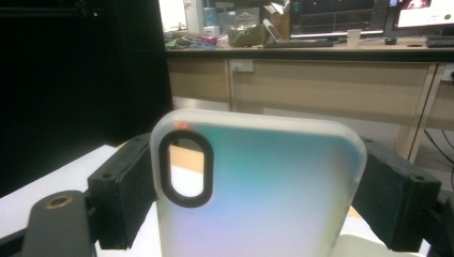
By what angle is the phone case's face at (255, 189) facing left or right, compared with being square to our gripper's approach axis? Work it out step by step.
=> Normal (right, down, forward): [-0.07, 0.36, -0.93]
Fingers: [0.00, -0.31, 0.95]
Result: 4 degrees left
